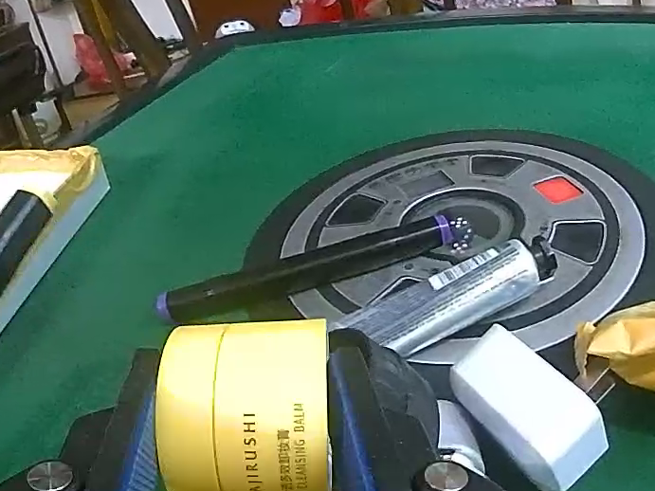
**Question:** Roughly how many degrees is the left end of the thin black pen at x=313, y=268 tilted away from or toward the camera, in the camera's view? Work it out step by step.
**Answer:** Ends: left x=157, y=312; right x=469, y=221
Axis, right to left (right, down, forward): [-0.96, 0.28, -0.04]
Result: 0°

